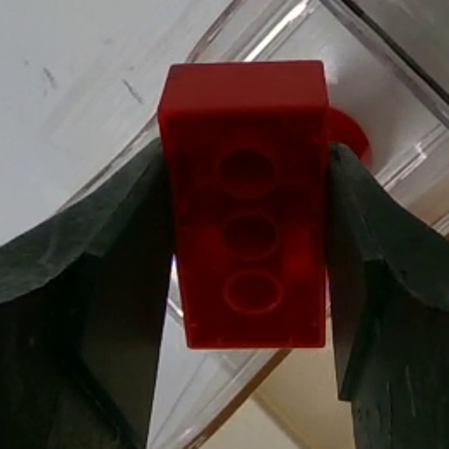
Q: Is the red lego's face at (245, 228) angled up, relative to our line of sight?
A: No.
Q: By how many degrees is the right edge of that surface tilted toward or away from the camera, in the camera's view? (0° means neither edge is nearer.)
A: Toward by 5°.
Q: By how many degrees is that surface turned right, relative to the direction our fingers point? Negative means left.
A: -1
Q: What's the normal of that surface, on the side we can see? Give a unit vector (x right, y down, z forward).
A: x=-0.09, y=0.61, z=-0.79
